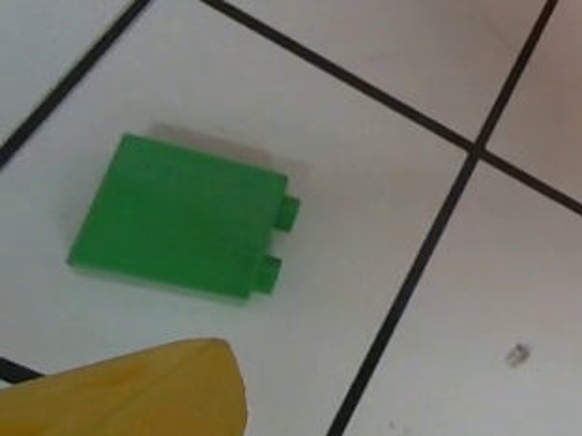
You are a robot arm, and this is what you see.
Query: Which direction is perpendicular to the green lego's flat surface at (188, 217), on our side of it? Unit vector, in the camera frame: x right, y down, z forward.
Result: (0.09, -0.20, -0.98)
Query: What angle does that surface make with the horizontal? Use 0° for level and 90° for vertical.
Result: 1 degree
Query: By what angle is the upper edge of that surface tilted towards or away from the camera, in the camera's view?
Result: away from the camera by 12 degrees
